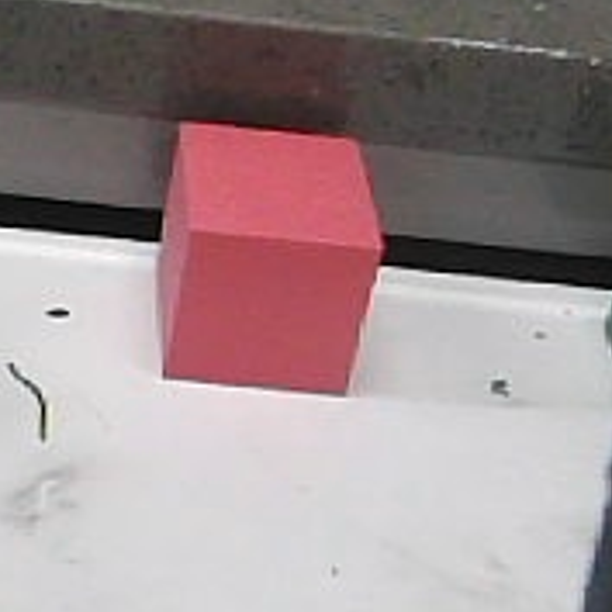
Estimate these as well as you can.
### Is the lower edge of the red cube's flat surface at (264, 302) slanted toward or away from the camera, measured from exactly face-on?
Away

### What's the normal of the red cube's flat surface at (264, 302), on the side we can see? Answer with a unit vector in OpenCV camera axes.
x=0.07, y=0.65, z=-0.75

